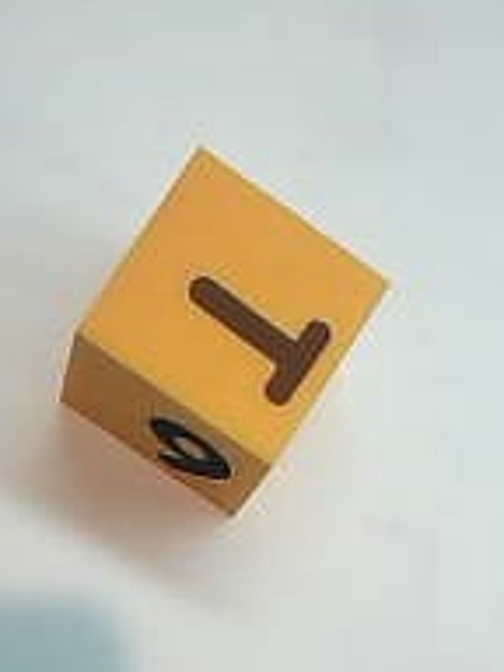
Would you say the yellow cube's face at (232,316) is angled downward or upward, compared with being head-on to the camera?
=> Up
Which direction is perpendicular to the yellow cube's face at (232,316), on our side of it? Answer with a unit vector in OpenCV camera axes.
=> (0.18, -0.31, -0.93)
